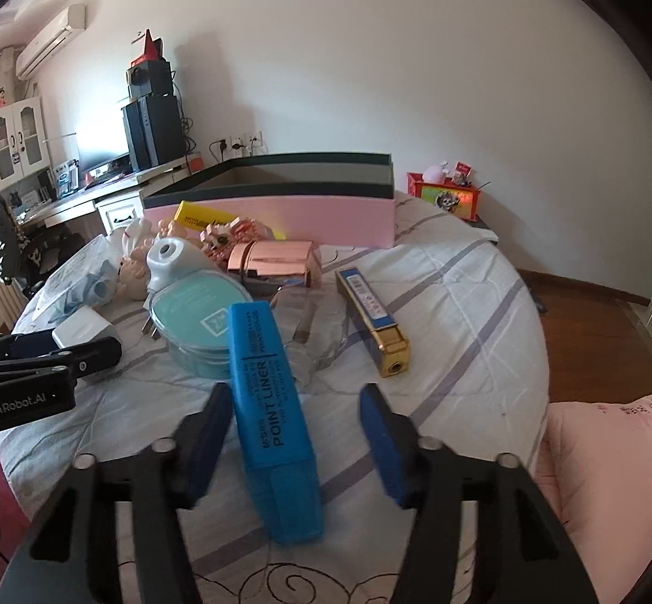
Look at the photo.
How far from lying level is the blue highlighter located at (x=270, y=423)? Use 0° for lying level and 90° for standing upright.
14 degrees
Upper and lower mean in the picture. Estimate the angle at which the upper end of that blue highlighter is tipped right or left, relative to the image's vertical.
11 degrees left
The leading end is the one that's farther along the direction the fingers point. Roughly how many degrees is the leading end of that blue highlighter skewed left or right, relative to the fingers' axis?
15 degrees left
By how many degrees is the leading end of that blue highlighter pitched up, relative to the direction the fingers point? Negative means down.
38
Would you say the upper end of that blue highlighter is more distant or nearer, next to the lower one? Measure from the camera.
more distant
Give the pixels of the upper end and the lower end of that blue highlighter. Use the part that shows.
(x=250, y=301) and (x=296, y=543)
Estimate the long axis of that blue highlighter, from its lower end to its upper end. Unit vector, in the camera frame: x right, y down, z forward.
x=-0.27, y=-0.74, z=0.61
